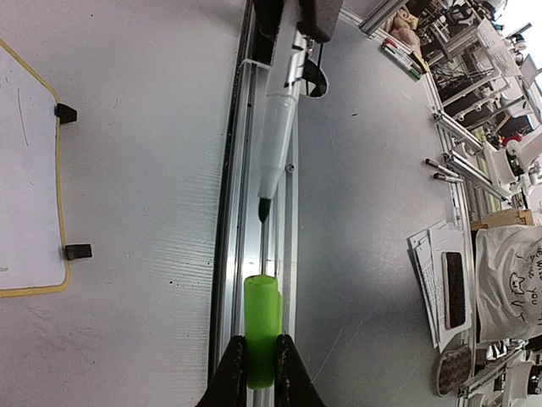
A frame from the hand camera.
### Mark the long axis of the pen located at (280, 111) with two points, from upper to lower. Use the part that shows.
(297, 0) and (263, 222)

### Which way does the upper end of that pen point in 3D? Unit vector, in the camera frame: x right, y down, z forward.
[0.15, -0.99, -0.06]

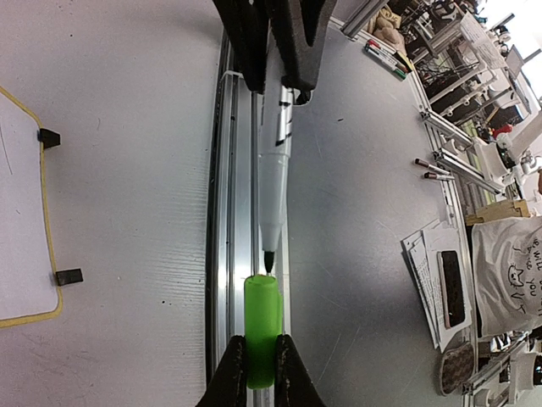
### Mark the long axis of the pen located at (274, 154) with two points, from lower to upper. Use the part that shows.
(268, 273) and (278, 35)

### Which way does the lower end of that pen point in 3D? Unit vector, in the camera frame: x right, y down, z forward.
[-0.05, 1.00, 0.02]

